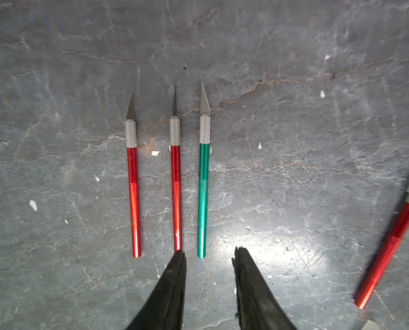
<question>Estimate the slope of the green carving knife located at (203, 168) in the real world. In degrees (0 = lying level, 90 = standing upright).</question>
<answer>1°</answer>
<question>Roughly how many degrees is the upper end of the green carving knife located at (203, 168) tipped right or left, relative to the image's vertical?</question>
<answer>1° right</answer>
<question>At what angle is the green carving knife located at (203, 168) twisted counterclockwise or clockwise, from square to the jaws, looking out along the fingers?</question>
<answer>2° clockwise</answer>
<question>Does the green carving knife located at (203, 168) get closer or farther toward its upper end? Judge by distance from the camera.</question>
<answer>Closer</answer>
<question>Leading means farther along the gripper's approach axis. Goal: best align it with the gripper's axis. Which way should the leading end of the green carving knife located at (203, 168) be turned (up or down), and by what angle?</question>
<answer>Turn it 73° down</answer>
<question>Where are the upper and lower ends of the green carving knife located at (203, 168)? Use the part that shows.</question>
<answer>(206, 82) and (201, 258)</answer>
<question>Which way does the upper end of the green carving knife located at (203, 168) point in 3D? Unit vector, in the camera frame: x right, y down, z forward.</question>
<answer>(0.03, -0.98, -0.21)</answer>
